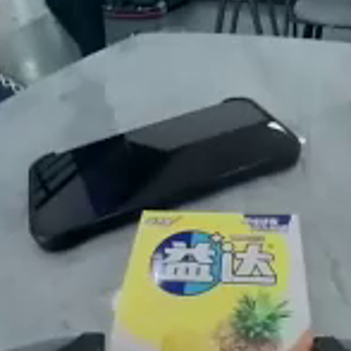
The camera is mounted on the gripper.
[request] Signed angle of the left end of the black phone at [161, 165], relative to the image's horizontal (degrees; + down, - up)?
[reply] 18
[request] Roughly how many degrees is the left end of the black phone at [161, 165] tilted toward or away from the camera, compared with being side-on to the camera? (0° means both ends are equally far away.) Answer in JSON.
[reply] {"direction": "toward", "degrees": 8}
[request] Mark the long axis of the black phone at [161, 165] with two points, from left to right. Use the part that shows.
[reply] [22, 210] and [295, 123]
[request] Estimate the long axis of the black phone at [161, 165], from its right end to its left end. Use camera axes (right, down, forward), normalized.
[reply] [-0.94, 0.31, -0.14]
